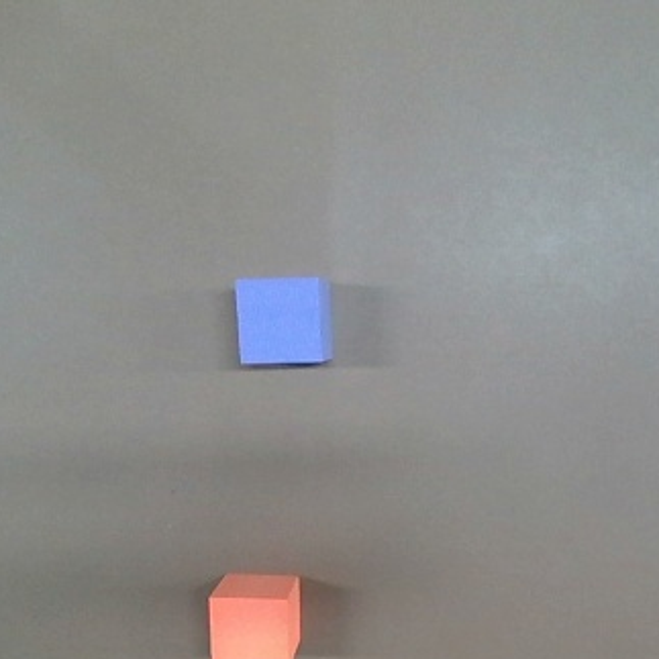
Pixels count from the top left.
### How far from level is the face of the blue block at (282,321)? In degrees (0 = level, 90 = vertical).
3°

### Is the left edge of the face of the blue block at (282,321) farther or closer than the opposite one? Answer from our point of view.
farther

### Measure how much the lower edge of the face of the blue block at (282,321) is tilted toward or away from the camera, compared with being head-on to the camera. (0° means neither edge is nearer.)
away from the camera by 2°

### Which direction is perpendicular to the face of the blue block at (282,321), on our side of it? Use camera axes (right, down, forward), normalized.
x=-0.10, y=0.04, z=-0.99

